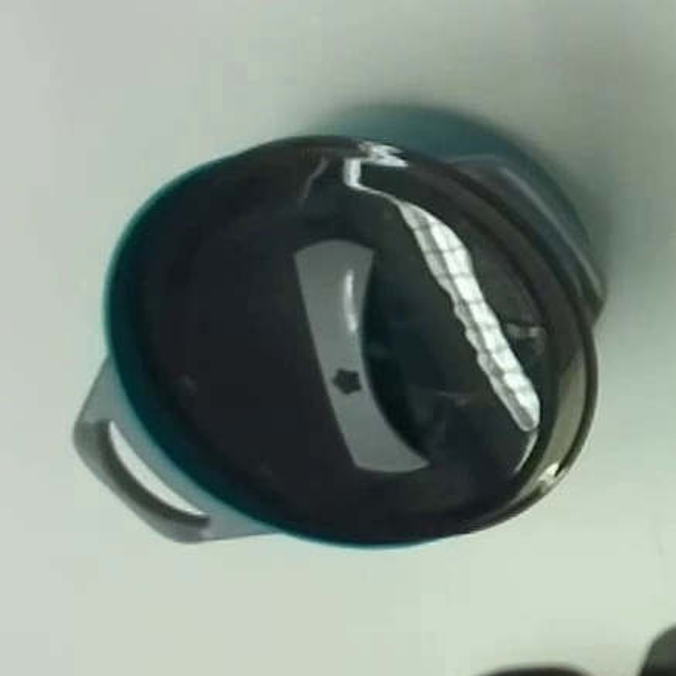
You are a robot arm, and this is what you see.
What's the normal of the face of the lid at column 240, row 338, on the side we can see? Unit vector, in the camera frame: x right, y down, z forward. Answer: [-0.47, 0.38, -0.80]
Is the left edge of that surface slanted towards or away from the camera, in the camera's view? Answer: away
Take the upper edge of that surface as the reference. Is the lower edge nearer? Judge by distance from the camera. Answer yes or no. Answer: no
